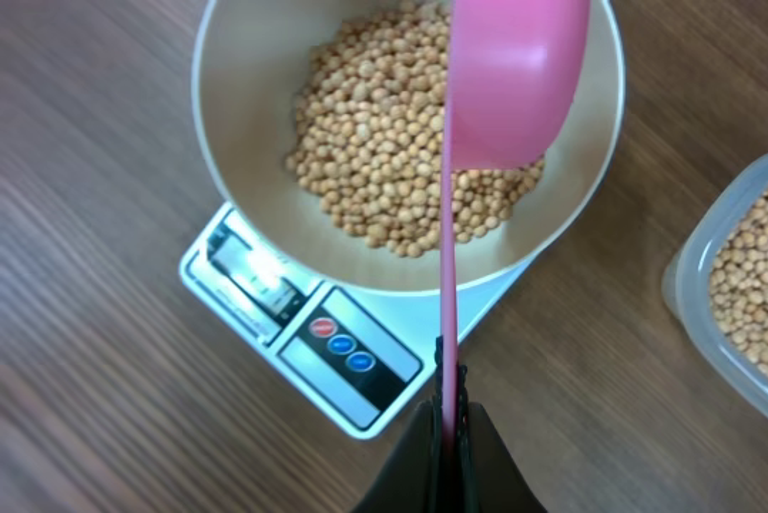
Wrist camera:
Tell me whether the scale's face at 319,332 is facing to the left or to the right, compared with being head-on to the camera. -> left
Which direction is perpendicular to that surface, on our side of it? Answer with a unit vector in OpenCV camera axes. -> (-0.24, 0.06, -0.97)
